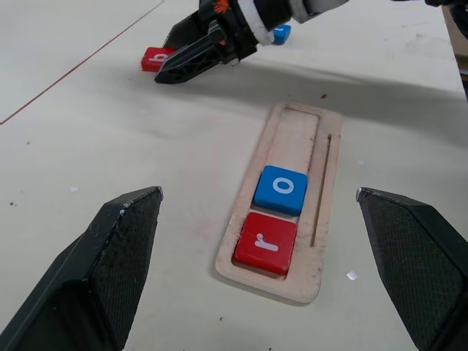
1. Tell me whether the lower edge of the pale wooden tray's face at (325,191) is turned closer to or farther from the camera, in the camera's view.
Closer
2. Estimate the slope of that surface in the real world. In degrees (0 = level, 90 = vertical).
1 degree
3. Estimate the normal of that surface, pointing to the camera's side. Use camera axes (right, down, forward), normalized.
x=0.04, y=-0.65, z=-0.76
